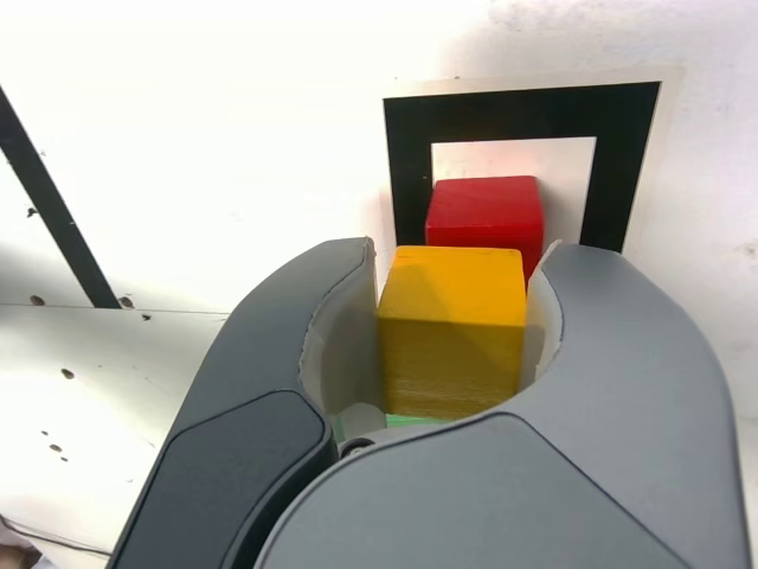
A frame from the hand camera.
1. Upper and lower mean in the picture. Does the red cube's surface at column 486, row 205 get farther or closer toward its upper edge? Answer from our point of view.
farther
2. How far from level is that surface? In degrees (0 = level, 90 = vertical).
90 degrees
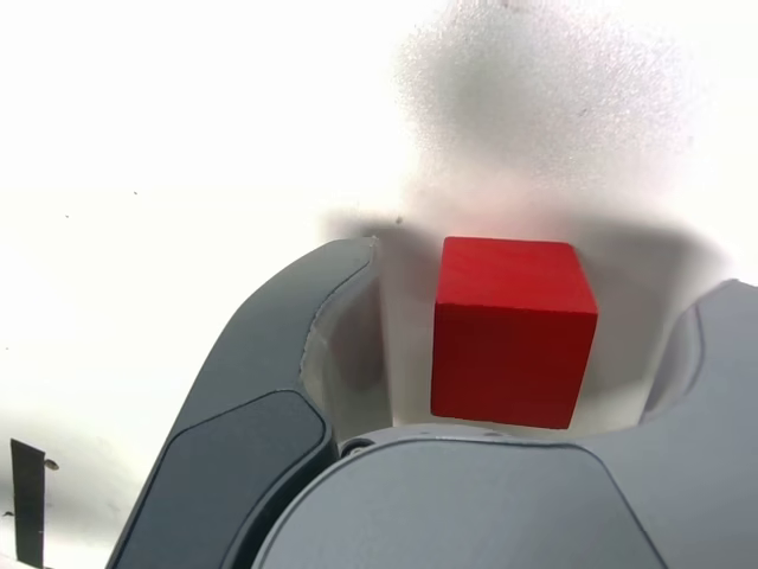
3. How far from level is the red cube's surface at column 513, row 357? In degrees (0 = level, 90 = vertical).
5 degrees
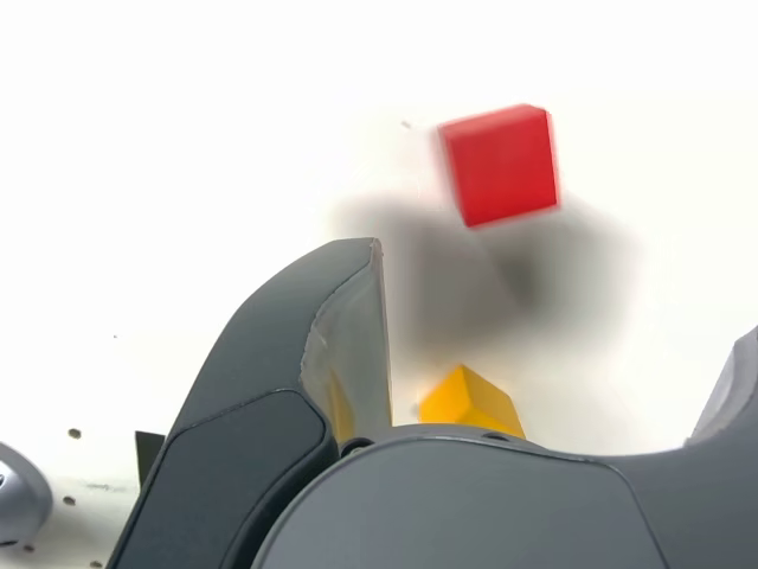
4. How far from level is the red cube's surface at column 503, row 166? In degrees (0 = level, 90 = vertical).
4 degrees
